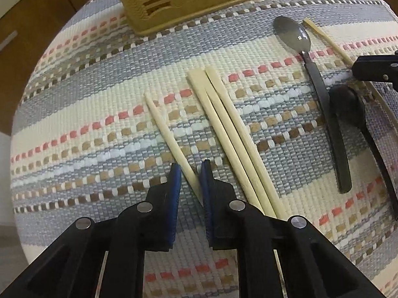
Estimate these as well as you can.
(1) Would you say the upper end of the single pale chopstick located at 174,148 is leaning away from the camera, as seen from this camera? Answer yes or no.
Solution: Yes
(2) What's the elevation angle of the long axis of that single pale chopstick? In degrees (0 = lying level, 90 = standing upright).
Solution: 1°
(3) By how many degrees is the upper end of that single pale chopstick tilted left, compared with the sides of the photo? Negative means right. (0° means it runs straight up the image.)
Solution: 29
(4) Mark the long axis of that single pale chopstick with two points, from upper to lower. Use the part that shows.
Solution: 144,92 and 205,202
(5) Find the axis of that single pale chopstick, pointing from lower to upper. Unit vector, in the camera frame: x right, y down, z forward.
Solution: (-0.50, -0.84, 0.21)
